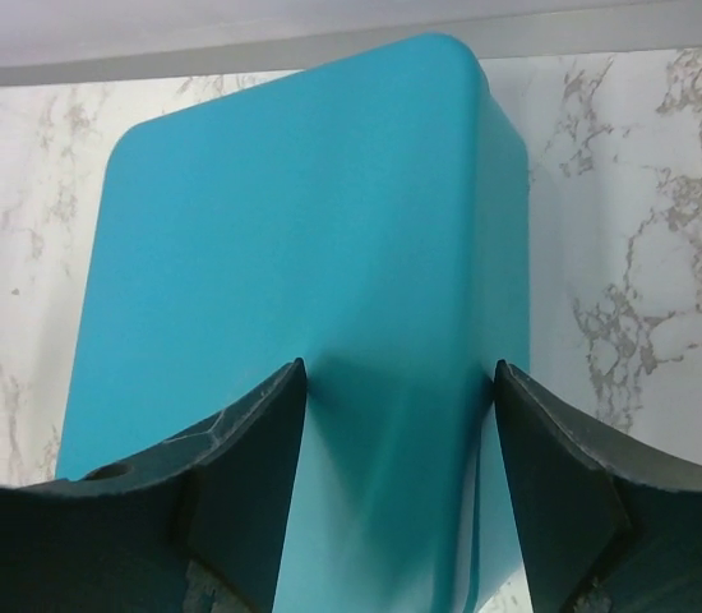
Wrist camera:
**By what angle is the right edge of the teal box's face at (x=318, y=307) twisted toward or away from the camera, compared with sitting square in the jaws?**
27° toward

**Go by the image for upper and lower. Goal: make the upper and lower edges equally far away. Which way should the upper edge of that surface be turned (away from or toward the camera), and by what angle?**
turn it 15° toward the camera

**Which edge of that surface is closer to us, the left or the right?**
right

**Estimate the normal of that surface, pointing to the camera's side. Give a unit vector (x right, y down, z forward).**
[-0.54, -0.21, -0.81]

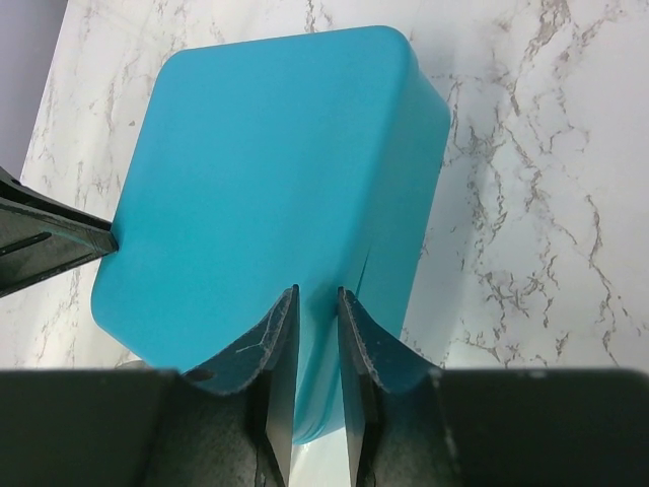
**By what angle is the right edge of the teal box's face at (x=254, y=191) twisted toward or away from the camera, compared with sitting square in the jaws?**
33° toward

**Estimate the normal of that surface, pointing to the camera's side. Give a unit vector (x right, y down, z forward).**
[-0.54, -0.21, -0.82]

